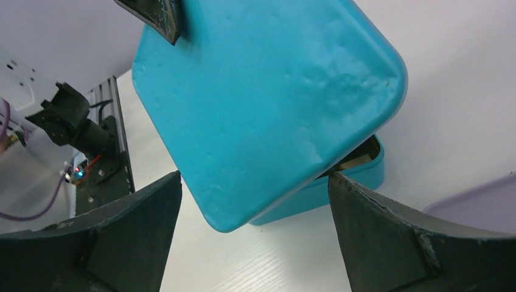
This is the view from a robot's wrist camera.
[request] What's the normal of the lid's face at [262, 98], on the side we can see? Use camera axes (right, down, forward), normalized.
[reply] x=-0.62, y=0.18, z=-0.77
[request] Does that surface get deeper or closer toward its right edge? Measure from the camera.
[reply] Closer.
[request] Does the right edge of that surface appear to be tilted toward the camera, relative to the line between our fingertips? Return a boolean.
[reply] True
